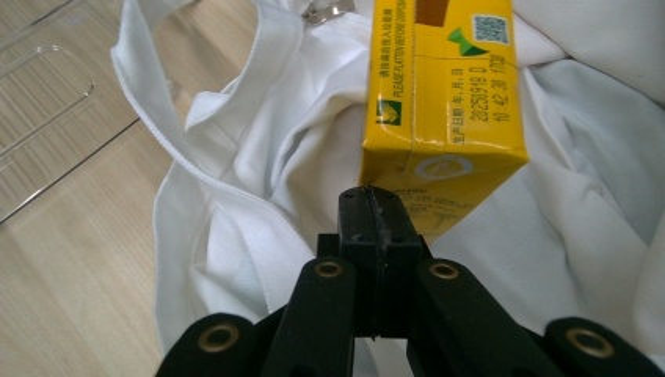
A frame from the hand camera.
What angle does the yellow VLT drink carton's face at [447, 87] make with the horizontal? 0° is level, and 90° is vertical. 1°
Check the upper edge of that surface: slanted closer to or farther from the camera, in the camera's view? Farther
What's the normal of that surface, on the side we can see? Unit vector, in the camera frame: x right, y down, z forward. x=-0.05, y=-0.34, z=-0.94
